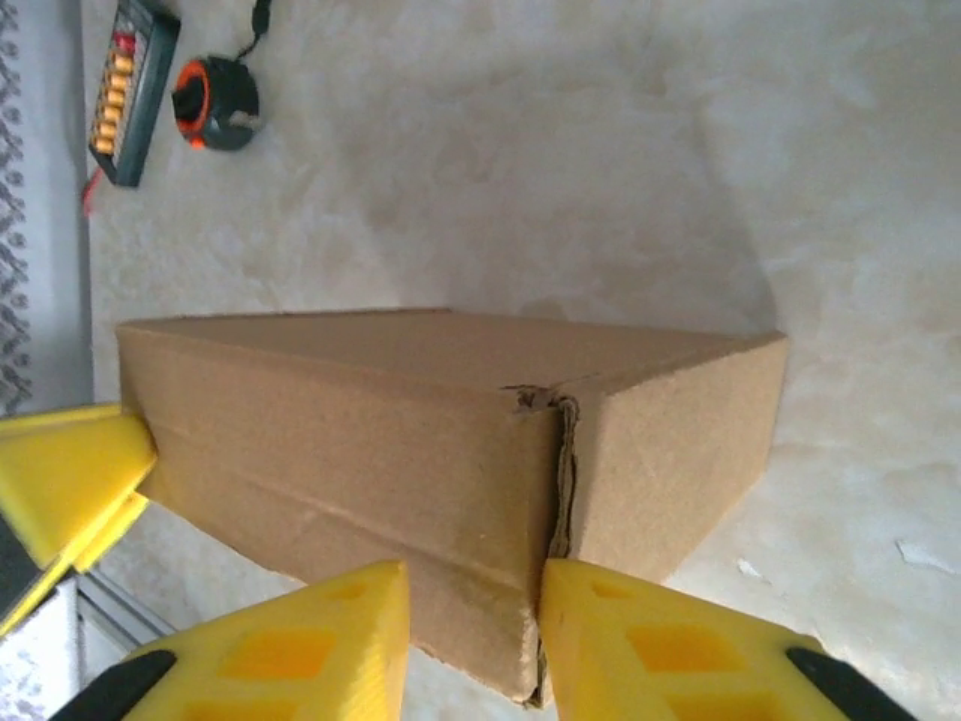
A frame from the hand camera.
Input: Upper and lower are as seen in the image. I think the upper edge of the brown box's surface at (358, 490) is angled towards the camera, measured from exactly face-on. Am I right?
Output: yes
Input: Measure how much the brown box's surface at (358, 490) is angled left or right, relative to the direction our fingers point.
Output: left by 40°
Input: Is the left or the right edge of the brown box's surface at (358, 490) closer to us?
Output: right
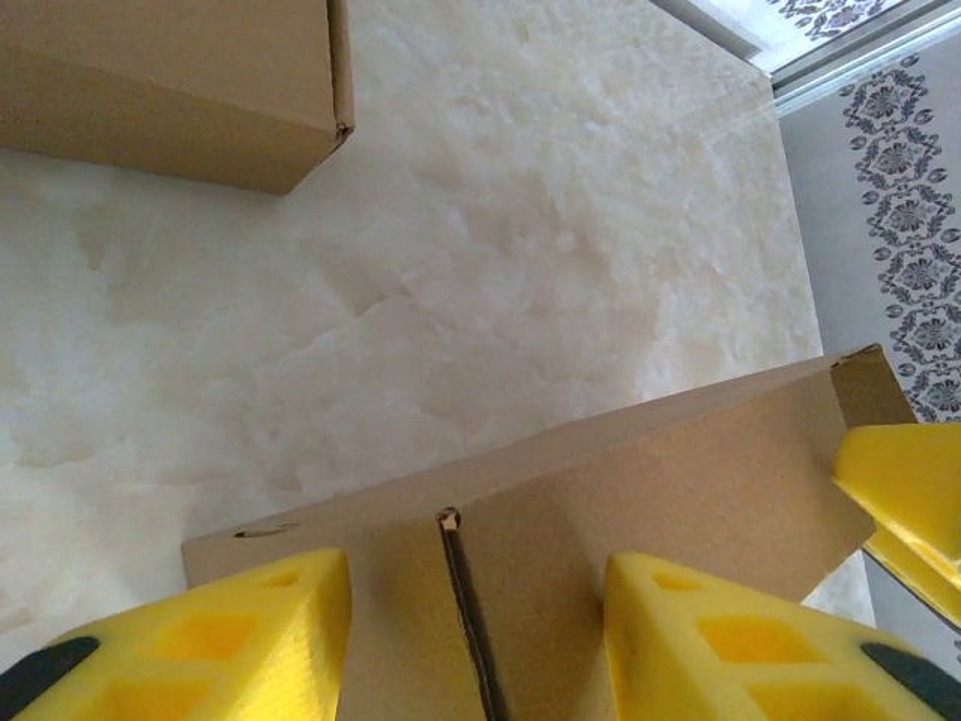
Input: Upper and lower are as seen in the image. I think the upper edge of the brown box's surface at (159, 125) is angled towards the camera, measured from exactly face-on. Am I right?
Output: yes
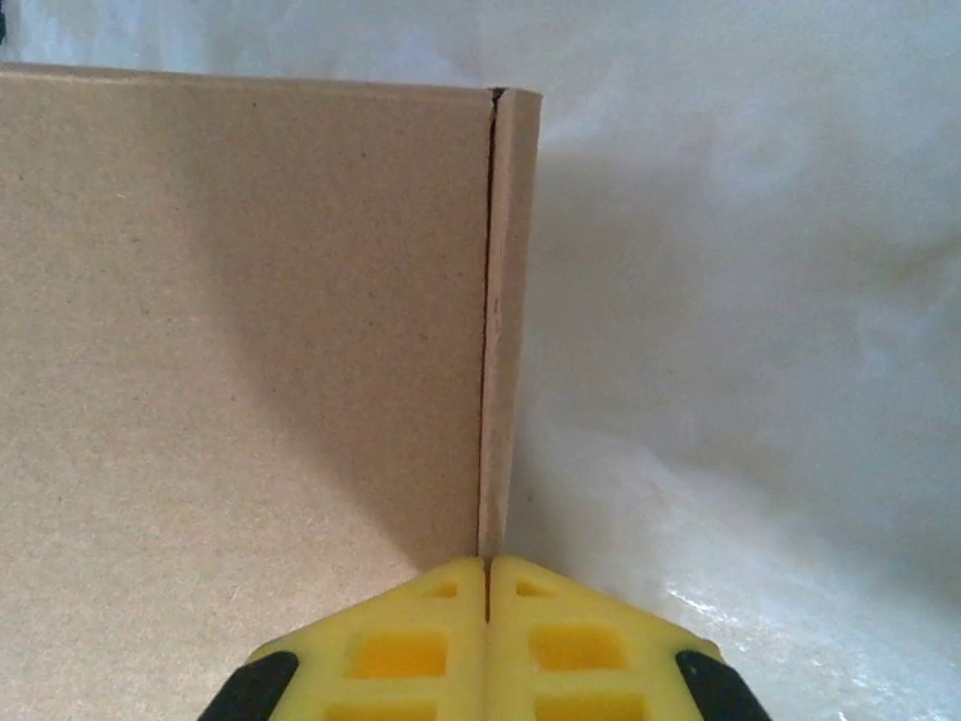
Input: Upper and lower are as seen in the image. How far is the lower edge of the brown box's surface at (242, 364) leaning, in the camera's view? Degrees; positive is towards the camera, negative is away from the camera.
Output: -20
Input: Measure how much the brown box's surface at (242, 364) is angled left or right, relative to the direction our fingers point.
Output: 0°
